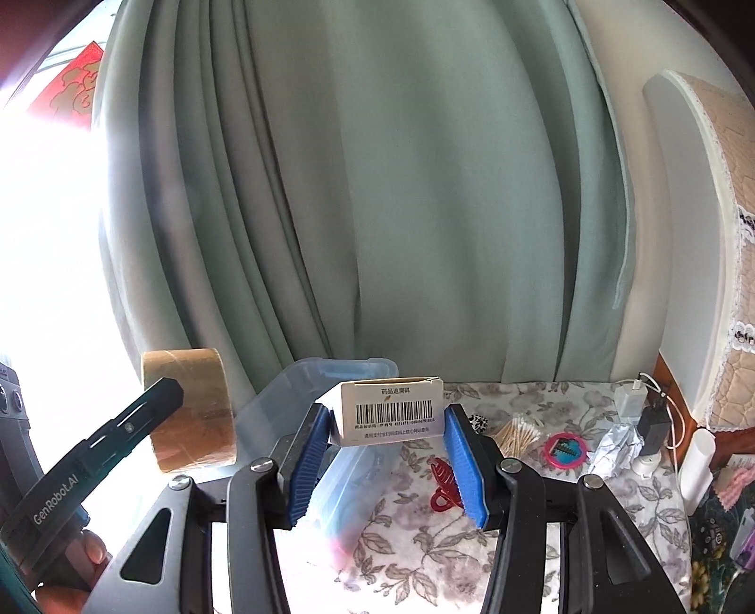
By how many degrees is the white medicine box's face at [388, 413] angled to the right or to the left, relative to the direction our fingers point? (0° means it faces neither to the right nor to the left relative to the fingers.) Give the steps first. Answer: Normal (right, down, forward): x=0.26, y=-0.17, z=-0.95
Fingers: x=0.01, y=-0.17, z=0.99
Result: 17° to the right
